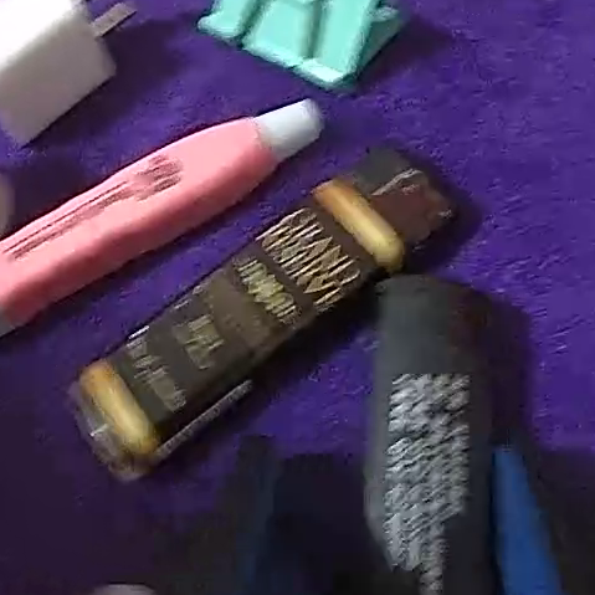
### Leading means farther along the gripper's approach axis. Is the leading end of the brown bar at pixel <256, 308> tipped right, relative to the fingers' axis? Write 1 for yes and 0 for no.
1

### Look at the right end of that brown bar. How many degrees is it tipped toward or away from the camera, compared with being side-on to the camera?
Away from the camera by 6°

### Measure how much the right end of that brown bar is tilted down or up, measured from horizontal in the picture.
Up by 39°

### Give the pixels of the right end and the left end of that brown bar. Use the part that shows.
<426, 172> and <88, 446>

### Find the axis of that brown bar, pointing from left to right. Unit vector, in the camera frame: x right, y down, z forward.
[0.77, -0.62, 0.15]

